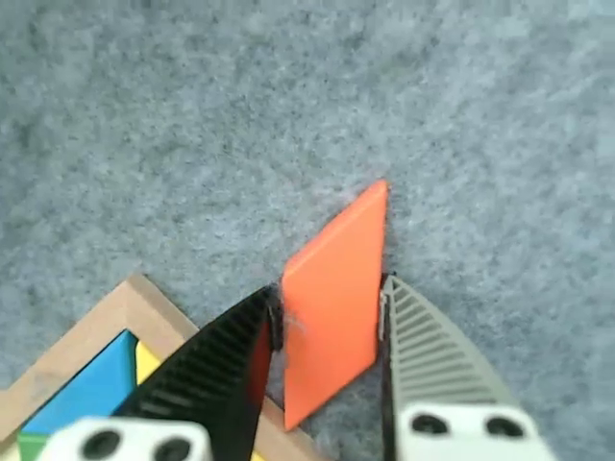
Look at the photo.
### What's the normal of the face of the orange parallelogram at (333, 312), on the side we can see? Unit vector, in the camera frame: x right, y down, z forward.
x=-0.06, y=0.25, z=-0.97

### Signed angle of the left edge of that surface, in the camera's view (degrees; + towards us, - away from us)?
0

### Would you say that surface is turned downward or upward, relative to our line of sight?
down

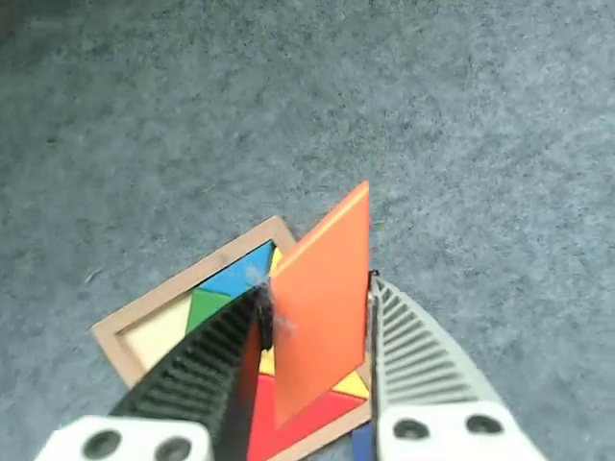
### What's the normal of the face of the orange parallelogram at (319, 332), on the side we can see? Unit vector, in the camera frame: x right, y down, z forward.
x=-0.30, y=0.41, z=-0.86

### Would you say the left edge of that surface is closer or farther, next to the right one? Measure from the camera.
farther

